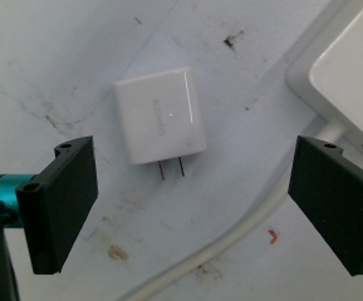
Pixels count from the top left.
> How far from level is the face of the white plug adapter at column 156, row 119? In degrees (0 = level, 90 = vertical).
3 deg
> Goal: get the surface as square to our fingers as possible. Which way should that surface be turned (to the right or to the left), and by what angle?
turn it right by 1 deg
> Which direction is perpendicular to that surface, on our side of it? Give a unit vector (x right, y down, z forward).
[0.02, 0.14, -0.99]
